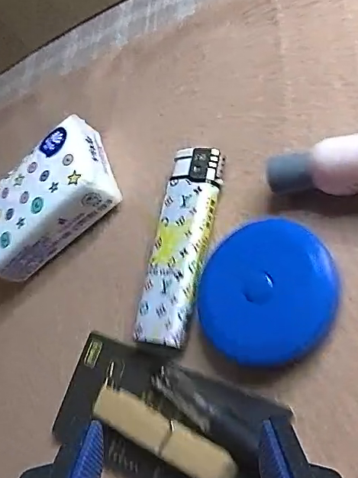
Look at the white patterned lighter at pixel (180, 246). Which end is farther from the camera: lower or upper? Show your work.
Ends: upper (204, 145); lower (156, 347)
Axis, lower to upper (right, down, forward): x=0.22, y=-0.93, z=0.29
Result: Upper.

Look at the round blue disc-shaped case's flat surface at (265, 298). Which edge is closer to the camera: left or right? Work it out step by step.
Normal (right, down, forward): x=-0.55, y=-0.33, z=-0.77
Result: Right.

